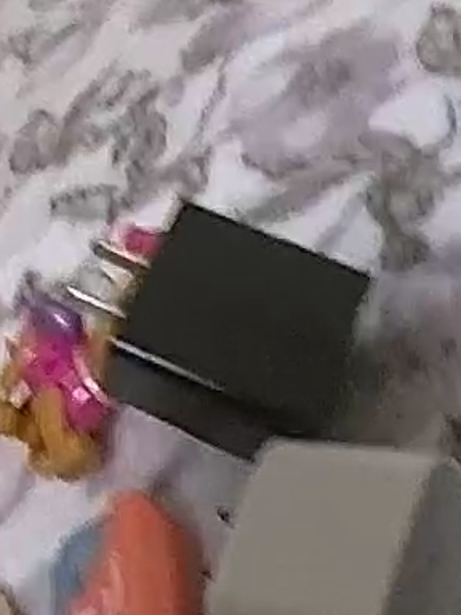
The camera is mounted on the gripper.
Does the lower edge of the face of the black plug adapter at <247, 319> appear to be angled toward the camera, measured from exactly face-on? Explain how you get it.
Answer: Normal (right, down, forward): x=0.13, y=-0.47, z=-0.87
Result: Yes.
